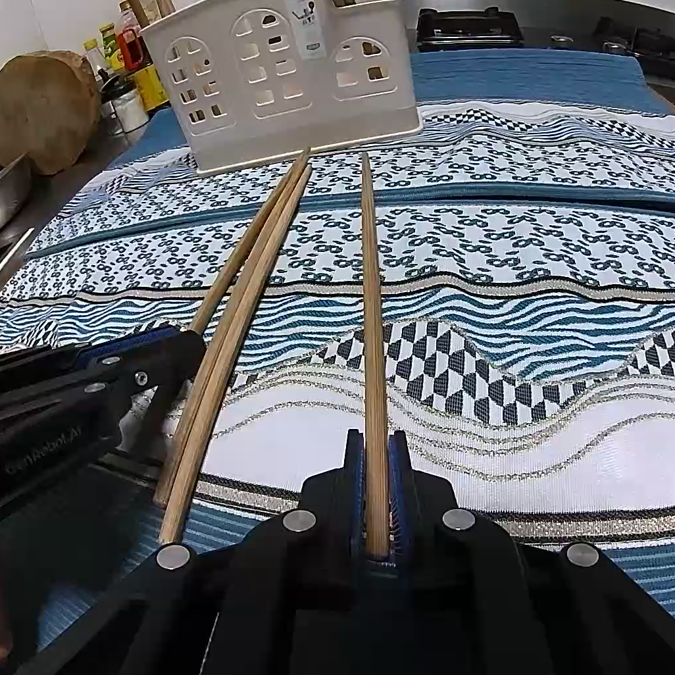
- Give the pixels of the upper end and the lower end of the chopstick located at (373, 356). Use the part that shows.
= (366, 152) and (379, 558)
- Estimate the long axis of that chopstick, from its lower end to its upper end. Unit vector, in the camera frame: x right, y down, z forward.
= [0.03, -0.77, 0.64]
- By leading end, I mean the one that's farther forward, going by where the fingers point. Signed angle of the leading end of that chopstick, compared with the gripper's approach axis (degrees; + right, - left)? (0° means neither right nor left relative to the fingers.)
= -1
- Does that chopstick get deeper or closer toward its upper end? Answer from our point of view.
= deeper
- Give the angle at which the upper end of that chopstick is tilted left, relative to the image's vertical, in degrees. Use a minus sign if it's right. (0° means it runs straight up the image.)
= 2
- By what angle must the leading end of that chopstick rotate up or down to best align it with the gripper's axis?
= turn it down by 36 degrees
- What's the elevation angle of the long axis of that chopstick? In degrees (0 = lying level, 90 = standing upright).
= 1 degree
